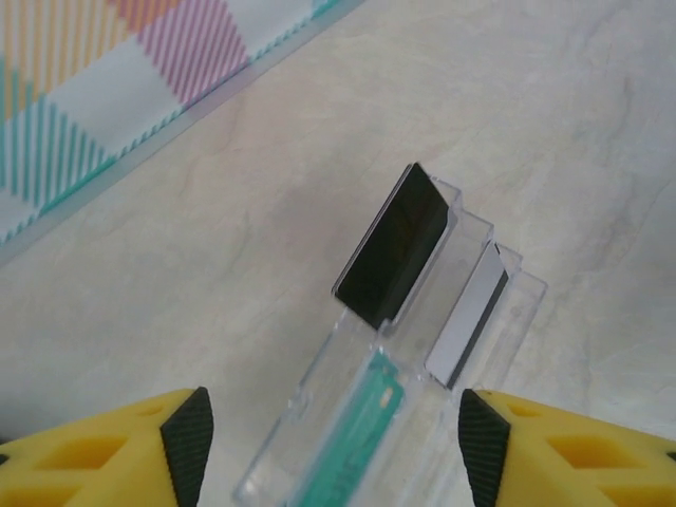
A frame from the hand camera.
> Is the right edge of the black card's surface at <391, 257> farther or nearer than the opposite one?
farther
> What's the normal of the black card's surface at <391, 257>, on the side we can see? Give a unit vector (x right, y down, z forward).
x=0.53, y=0.04, z=-0.85
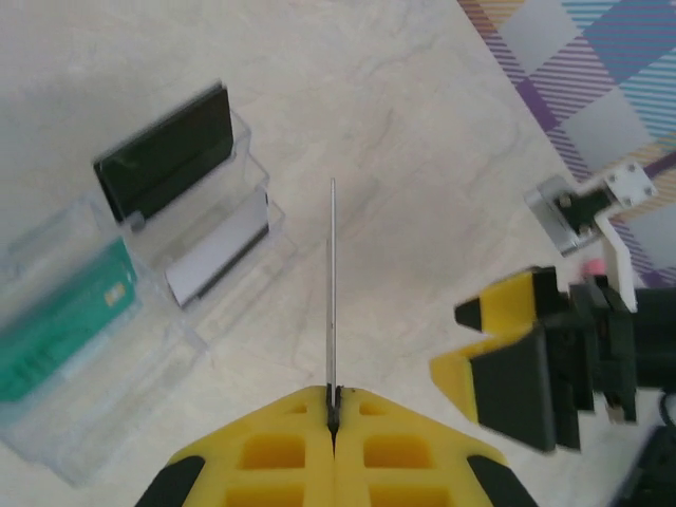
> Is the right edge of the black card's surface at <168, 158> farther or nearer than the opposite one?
farther
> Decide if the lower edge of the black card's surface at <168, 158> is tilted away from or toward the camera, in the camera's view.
away
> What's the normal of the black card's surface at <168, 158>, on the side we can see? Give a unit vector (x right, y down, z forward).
x=0.83, y=0.46, z=-0.30
